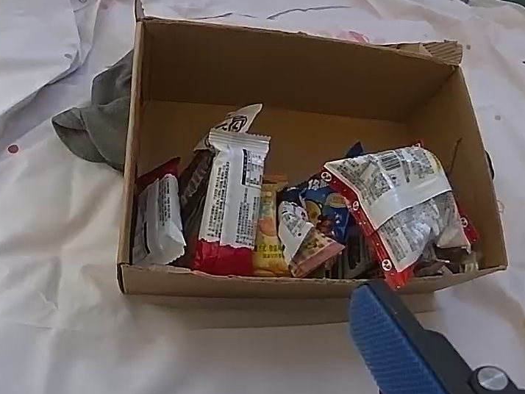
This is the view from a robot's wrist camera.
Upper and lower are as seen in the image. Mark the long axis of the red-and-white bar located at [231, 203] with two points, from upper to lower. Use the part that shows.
[242, 131] and [219, 275]
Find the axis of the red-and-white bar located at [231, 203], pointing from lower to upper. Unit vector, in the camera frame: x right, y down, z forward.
[0.13, -0.95, 0.28]
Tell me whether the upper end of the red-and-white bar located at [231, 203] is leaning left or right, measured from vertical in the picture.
right
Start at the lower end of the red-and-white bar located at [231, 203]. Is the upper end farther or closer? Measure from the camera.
farther
